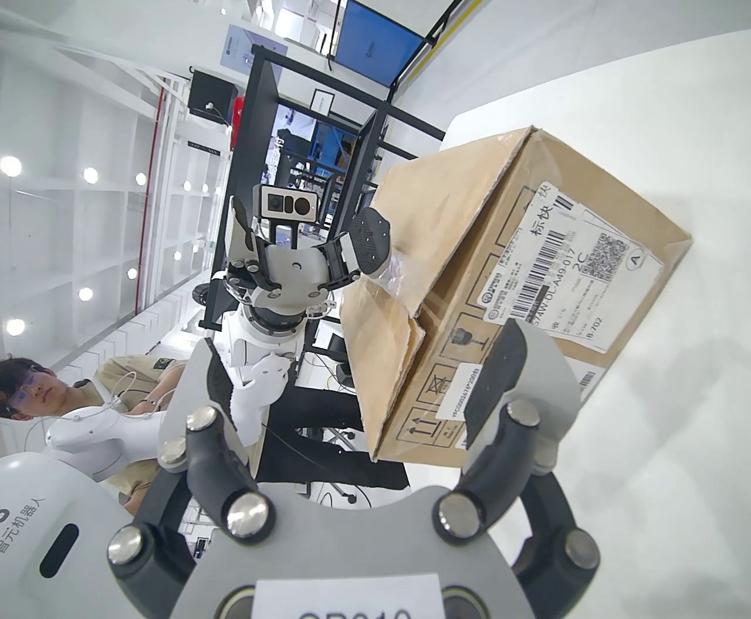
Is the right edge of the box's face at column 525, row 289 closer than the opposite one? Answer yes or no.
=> no
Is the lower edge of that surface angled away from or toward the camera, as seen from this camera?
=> away from the camera
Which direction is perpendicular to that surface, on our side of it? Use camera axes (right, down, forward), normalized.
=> x=0.15, y=0.42, z=-0.90
